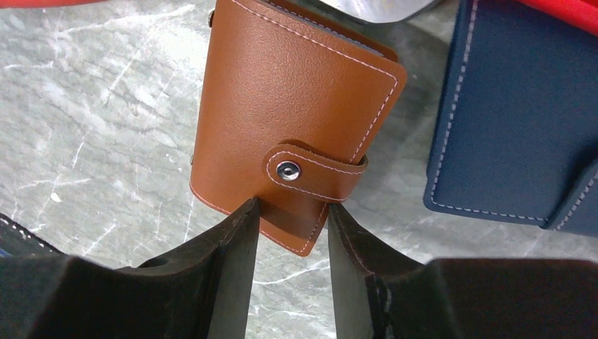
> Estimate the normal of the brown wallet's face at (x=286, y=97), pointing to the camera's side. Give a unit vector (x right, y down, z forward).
x=-0.26, y=0.50, z=-0.83
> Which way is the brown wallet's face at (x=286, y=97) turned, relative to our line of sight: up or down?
Down
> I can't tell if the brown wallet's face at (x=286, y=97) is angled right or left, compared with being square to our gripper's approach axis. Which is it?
Left
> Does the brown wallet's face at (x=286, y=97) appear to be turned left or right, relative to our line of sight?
Left
